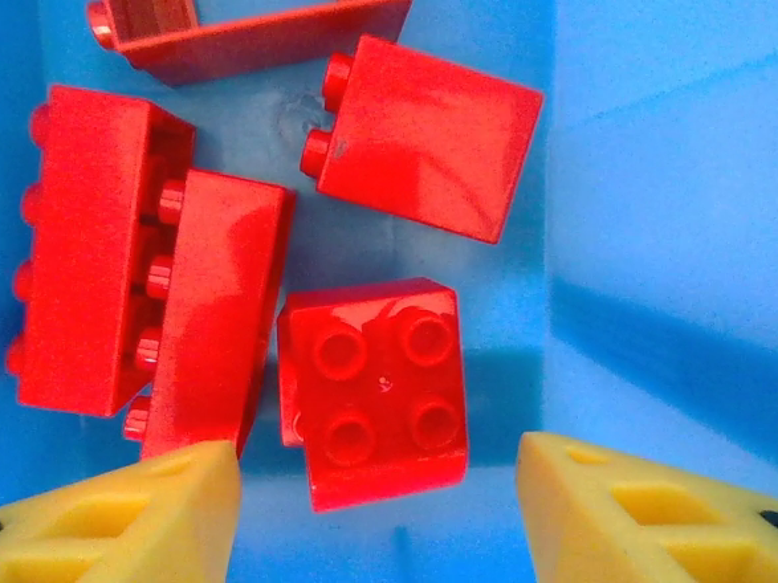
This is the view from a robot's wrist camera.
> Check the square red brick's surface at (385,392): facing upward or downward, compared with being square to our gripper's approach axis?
up
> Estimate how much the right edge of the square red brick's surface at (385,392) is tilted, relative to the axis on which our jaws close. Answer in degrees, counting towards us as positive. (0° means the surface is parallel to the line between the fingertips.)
-4
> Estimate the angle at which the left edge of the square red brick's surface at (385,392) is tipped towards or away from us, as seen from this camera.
5 deg towards
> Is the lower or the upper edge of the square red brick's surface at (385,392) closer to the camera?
upper
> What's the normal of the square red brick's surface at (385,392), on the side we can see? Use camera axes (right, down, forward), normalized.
[0.10, 0.13, -0.99]
